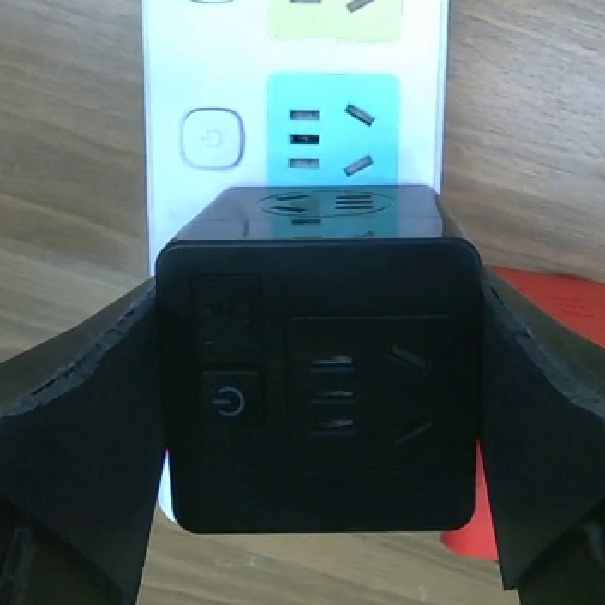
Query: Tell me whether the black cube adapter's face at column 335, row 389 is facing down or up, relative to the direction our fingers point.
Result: up
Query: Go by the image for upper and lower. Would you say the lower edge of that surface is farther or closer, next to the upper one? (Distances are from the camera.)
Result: farther
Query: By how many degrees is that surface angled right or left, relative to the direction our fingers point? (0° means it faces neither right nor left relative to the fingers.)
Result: 0 degrees
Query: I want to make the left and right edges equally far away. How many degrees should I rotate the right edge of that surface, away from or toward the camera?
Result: turn it away from the camera by 2 degrees
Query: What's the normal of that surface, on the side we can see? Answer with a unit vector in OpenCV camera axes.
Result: [-0.07, 0.27, -0.96]
